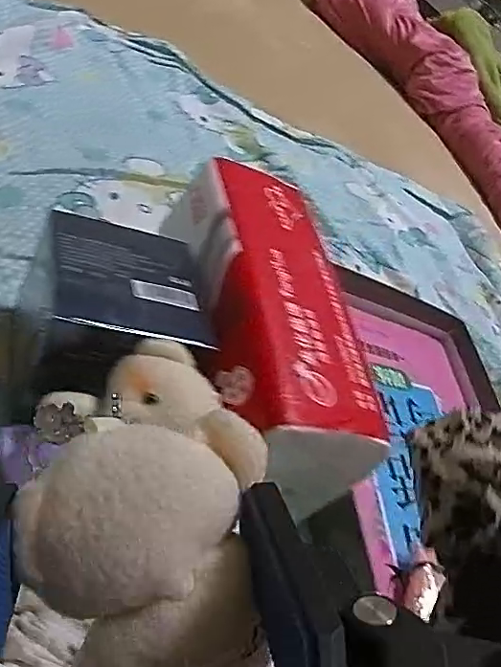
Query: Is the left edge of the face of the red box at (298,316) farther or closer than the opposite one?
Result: closer
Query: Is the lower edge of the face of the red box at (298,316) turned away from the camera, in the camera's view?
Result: no
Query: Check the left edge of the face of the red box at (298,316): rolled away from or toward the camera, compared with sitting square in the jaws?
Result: toward the camera
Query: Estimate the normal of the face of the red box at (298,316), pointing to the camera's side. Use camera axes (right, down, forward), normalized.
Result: [0.53, -0.60, -0.60]
